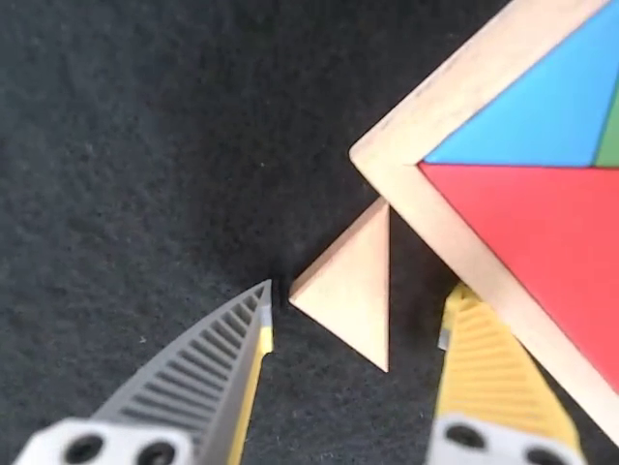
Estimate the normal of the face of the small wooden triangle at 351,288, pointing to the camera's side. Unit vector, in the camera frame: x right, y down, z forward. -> [0.07, 0.45, -0.89]
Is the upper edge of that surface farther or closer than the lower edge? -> closer
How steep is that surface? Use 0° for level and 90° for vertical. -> 5 deg
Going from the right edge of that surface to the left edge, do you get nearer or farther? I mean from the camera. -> nearer
